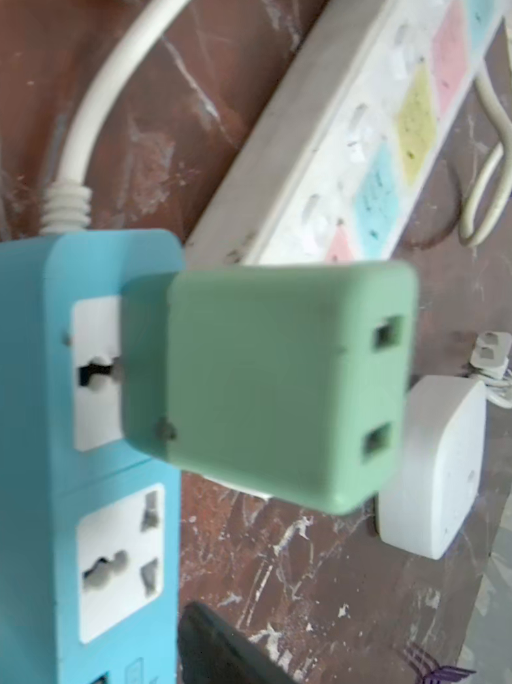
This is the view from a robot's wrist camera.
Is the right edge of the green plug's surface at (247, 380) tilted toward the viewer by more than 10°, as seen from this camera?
Yes.

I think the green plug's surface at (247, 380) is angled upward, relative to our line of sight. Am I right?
No.

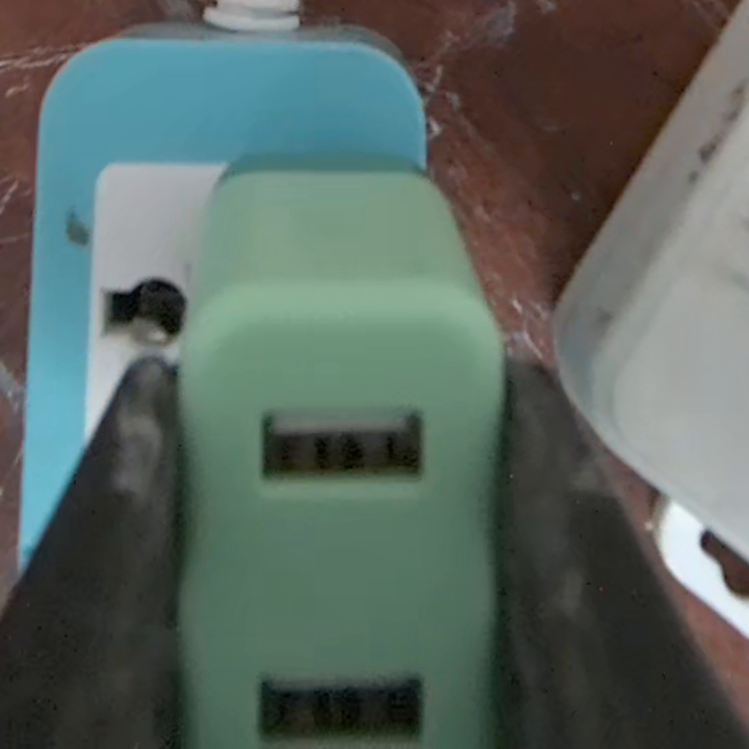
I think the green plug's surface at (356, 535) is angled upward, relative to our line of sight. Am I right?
No.

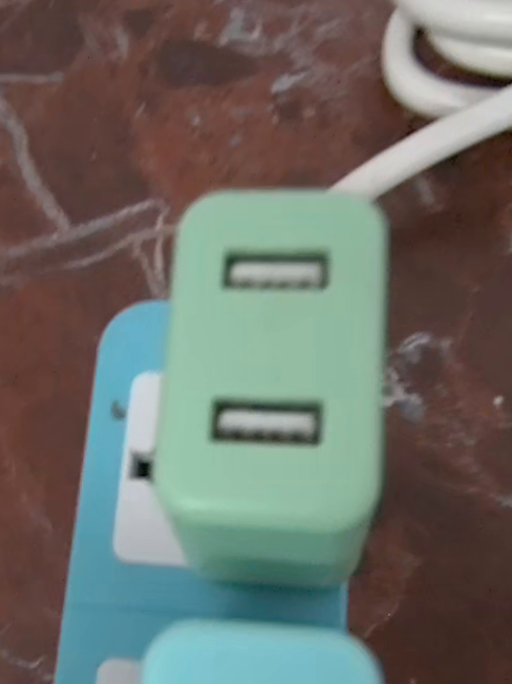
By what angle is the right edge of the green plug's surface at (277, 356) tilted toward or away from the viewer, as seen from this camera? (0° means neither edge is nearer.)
1° toward the viewer.

